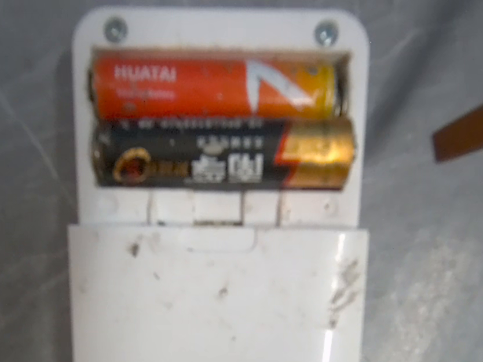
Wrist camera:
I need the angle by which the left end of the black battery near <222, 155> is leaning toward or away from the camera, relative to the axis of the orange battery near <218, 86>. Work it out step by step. Ends: left <92, 153>; right <354, 156>
Axis, right to left (right, down, forward): (-1.00, -0.02, -0.04)
Other ends: left <89, 82>; right <347, 91>
Other axis, right to left: (-1.00, -0.04, -0.07)
Result: 2 deg away from the camera
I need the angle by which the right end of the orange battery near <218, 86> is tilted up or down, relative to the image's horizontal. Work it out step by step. Ends: right <347, 91>; left <89, 82>
Result: 2 deg down
